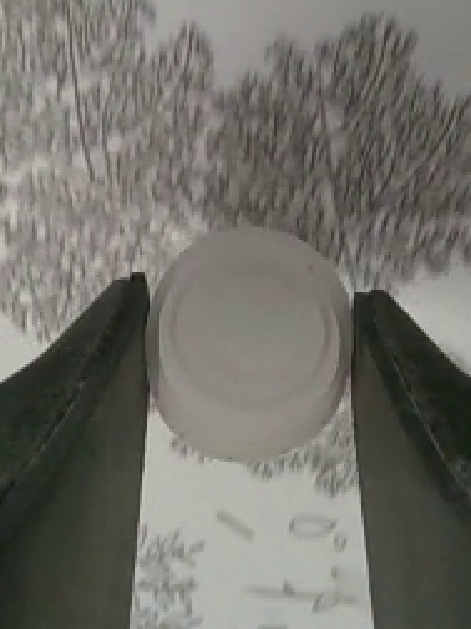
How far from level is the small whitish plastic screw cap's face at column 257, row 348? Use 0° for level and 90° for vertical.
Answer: 10°
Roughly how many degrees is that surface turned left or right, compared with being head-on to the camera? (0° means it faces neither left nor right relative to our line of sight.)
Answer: Left by 4°
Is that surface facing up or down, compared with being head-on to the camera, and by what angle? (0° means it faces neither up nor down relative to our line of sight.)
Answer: Down by 20°
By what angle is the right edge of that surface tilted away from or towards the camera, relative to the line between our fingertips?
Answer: Towards by 4°
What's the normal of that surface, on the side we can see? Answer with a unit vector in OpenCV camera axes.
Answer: [-0.09, 0.32, -0.94]
